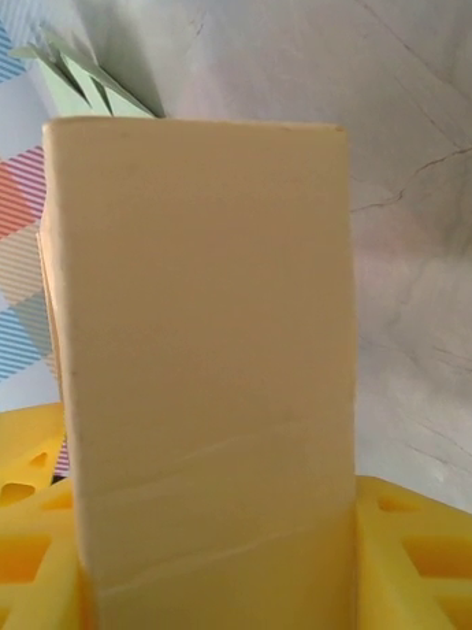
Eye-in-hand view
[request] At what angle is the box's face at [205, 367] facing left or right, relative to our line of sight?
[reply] 16 deg right
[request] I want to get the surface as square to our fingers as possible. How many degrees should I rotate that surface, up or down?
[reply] turn it 21 deg down
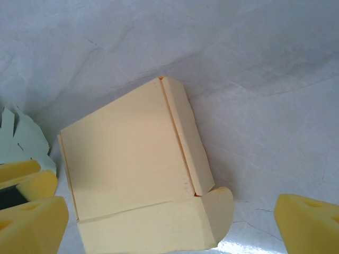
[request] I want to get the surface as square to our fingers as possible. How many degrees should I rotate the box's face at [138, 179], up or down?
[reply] turn it 28 deg down
